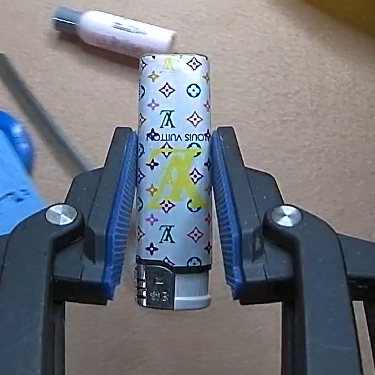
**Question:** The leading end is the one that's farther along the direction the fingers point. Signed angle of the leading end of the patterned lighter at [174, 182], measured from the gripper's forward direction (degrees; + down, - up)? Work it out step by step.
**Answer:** Ends: upper [171, 52]; lower [177, 309]
Axis, lower to upper (right, down, forward): x=-0.03, y=-1.00, z=0.08
Fingers: x=-0.03, y=-0.60, z=0.80
Result: -49

